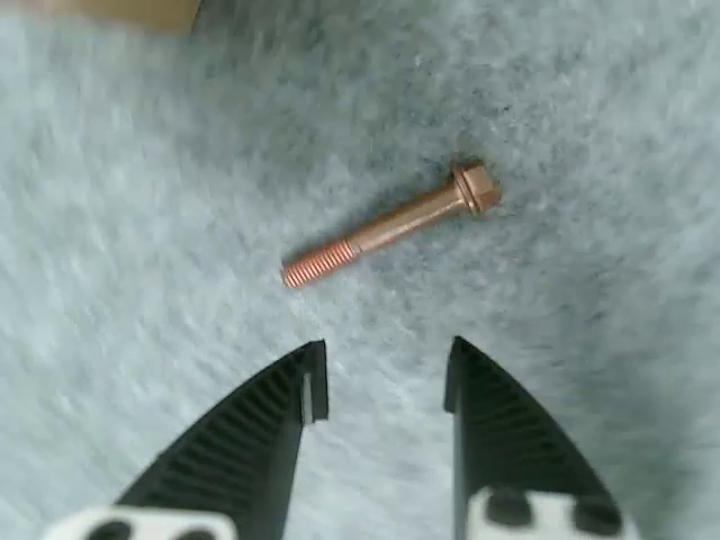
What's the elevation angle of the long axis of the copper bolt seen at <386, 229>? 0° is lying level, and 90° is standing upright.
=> 9 degrees
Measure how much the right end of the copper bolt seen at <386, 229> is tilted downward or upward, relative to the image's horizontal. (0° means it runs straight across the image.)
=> 27 degrees up
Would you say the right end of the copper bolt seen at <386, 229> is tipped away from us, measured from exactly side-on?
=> no
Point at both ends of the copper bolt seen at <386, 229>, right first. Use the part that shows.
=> <493, 176> and <283, 281>
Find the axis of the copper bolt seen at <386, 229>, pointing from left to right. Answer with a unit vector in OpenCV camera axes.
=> [0.84, -0.40, -0.36]
